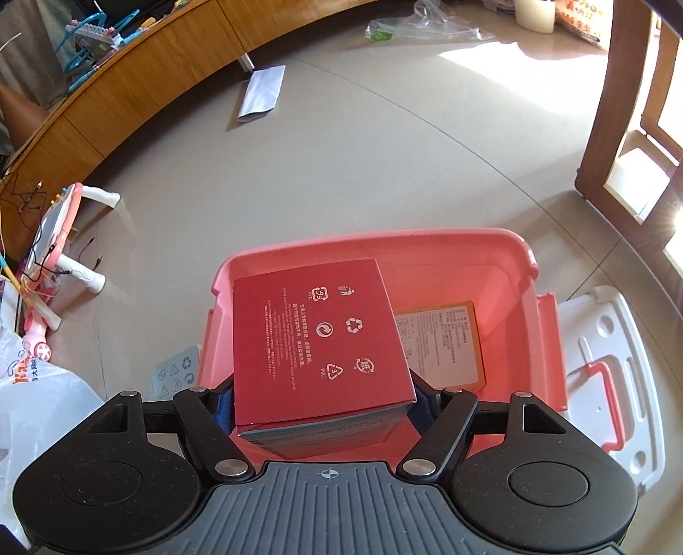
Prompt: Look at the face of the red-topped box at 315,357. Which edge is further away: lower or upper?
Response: the upper edge

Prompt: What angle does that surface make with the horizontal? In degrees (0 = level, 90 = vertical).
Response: 13 degrees

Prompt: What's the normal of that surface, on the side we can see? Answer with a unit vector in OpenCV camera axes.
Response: [-0.04, -0.49, -0.87]

